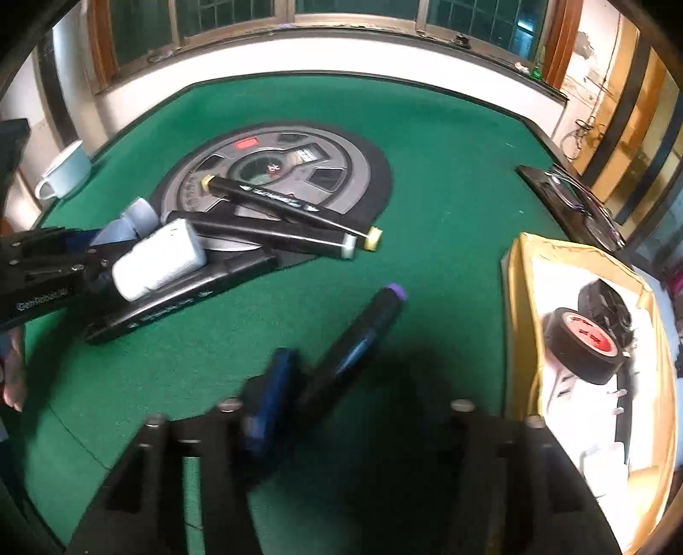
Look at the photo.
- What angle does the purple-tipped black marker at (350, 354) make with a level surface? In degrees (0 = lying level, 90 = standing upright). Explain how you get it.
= Ends: lower (300, 422); upper (398, 284)
Axis, upper to lower (right, down, forward): [-0.57, 0.70, -0.44]
Up: [0.04, -0.55, -0.83]
Result: 3 deg.
